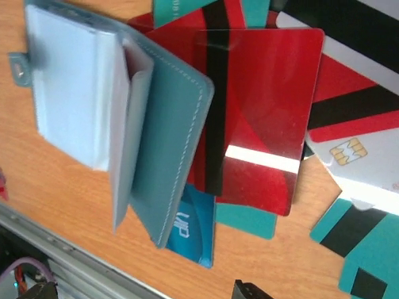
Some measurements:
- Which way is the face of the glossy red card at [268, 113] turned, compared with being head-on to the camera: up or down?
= down
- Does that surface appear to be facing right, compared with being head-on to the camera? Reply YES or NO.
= NO
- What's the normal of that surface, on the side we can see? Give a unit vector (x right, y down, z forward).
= (-0.47, 0.38, -0.79)
